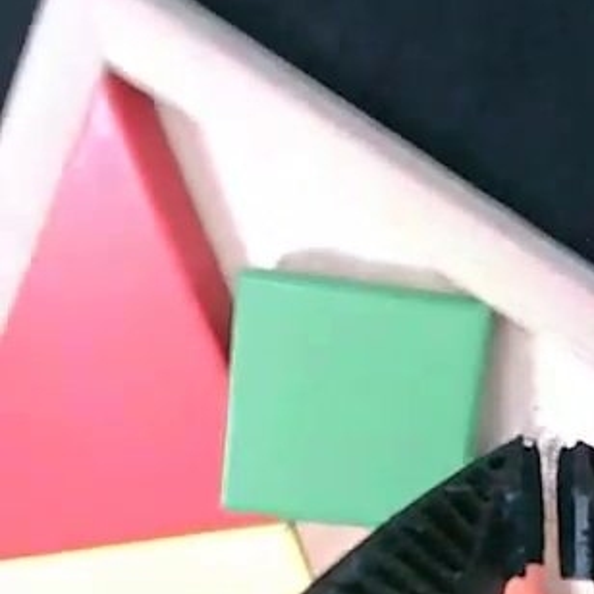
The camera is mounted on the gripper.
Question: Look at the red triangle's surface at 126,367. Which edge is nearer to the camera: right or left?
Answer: Right

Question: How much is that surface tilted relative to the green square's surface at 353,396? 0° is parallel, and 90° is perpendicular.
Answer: 4°

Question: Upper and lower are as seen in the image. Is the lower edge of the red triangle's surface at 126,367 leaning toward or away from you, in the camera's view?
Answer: Away

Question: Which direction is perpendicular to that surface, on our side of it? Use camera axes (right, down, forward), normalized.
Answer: x=-0.37, y=0.32, z=-0.87

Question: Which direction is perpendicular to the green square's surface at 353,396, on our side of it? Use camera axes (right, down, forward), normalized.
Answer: x=-0.36, y=0.25, z=-0.90

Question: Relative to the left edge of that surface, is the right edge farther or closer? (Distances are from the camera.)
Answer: Closer

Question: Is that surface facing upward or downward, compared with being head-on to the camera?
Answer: Down

